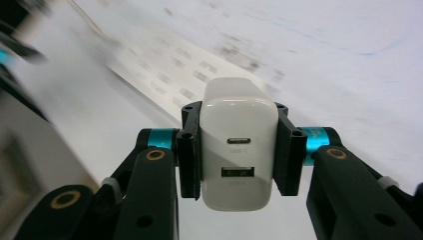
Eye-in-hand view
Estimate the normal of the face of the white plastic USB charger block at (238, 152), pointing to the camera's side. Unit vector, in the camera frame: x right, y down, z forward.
x=-0.01, y=0.29, z=-0.96

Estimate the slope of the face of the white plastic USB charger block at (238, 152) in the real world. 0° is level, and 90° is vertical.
39 degrees.

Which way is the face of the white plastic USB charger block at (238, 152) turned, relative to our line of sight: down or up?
Down.

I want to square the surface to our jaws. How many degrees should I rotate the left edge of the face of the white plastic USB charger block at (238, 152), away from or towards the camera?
Turn it 1 degree towards the camera.

